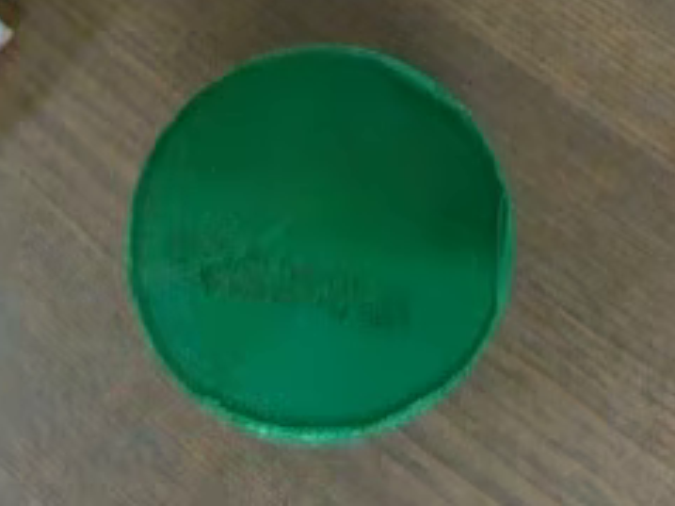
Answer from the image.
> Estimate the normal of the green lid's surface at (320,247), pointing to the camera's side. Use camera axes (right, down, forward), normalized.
(-0.09, -0.06, -0.99)
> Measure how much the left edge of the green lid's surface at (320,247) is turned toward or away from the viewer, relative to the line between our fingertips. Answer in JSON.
{"direction": "away", "degrees": 3}
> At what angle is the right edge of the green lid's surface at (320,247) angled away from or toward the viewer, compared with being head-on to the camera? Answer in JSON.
{"direction": "toward", "degrees": 6}
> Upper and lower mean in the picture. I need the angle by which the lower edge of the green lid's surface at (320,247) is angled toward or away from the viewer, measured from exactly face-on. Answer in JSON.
{"direction": "toward", "degrees": 4}
